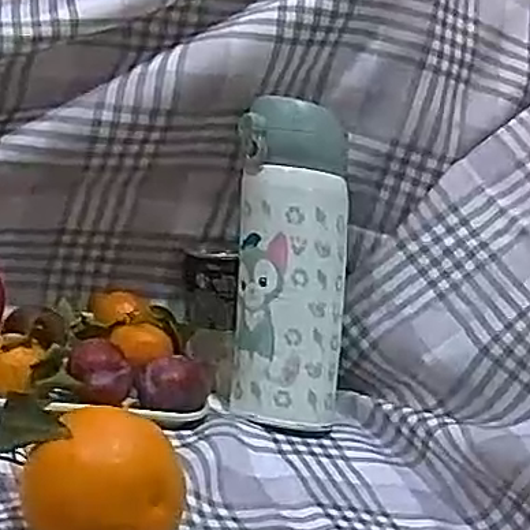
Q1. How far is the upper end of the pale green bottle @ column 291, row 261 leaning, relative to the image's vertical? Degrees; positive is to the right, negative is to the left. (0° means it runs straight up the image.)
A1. 2

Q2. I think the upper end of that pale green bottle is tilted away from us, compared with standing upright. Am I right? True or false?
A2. True.

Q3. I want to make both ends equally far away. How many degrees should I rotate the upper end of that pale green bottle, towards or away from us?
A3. Turn it 3° towards us.

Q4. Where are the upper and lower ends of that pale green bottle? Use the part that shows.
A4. column 293, row 95 and column 281, row 428

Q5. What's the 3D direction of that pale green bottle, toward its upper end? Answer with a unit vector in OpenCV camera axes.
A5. (0.08, -1.00, 0.04)

